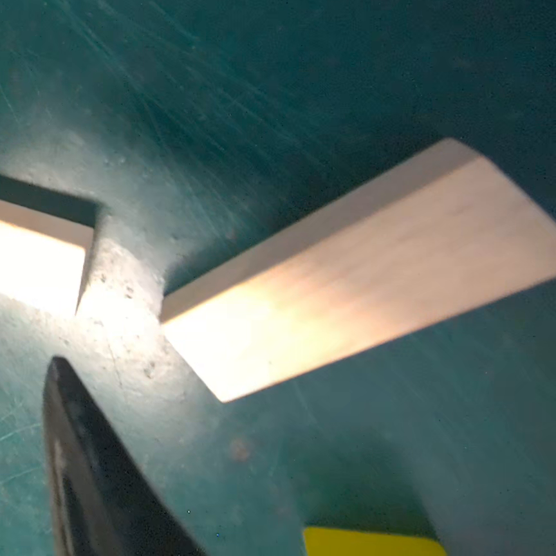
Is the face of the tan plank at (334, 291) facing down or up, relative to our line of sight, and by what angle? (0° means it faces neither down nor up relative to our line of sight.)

Down by 28 deg

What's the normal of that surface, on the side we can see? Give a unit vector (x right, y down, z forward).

[0.09, 0.45, -0.89]

